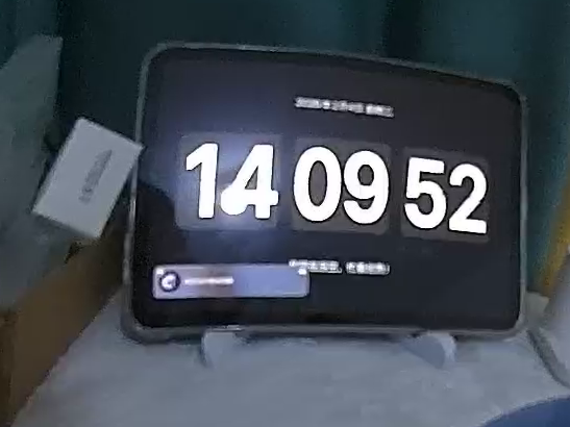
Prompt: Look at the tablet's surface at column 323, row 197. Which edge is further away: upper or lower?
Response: Upper

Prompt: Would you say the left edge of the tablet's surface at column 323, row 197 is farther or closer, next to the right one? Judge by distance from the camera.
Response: Closer

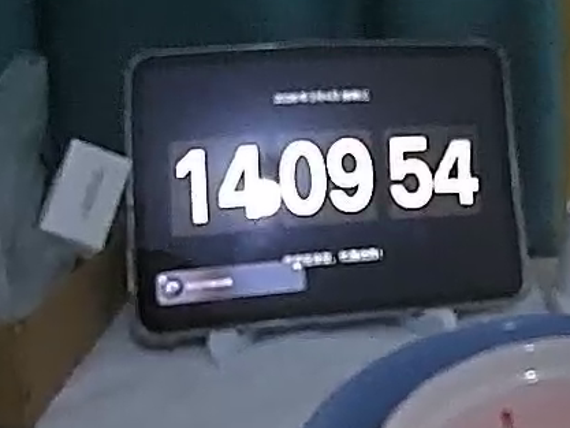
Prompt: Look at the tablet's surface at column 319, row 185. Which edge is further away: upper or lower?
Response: Upper

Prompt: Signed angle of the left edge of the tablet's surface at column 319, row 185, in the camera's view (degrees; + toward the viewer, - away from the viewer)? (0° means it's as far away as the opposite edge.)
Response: 7

